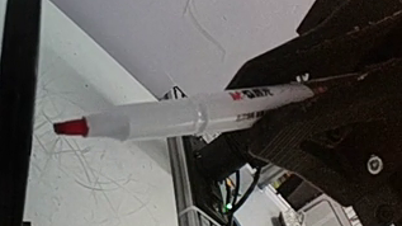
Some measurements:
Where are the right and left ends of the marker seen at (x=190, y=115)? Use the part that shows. (x=325, y=88) and (x=54, y=134)
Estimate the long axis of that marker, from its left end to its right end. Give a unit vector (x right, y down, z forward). (0.80, -0.12, 0.59)
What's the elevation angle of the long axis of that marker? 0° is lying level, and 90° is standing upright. 33 deg
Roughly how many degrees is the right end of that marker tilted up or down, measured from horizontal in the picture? 10 deg up
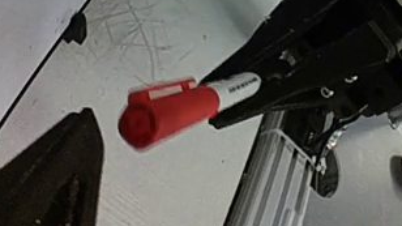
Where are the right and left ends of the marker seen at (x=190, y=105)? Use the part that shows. (x=261, y=80) and (x=118, y=127)
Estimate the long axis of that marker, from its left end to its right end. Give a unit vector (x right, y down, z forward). (0.45, -0.18, 0.87)
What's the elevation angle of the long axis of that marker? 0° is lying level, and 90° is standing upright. 14 deg
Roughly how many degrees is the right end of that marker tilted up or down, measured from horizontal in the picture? 18 deg up
